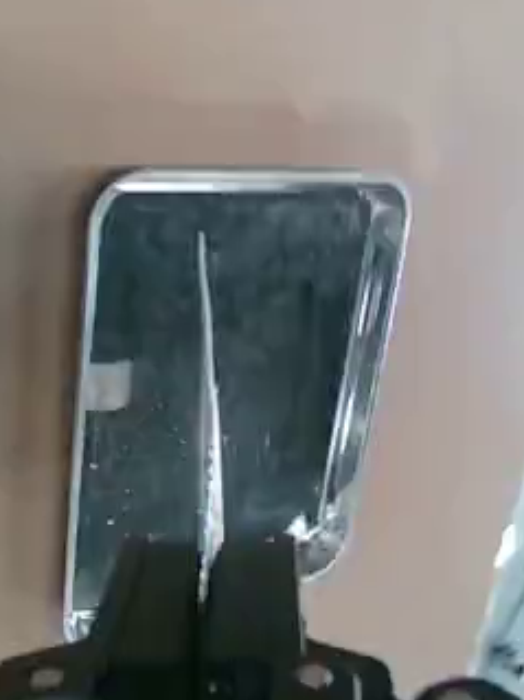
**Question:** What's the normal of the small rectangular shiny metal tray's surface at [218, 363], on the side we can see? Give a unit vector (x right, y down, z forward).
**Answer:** x=0.60, y=0.34, z=-0.72

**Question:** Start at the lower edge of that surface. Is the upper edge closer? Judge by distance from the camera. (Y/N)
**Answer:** Y

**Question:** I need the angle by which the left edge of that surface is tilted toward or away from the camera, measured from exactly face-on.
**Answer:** Toward by 37°.

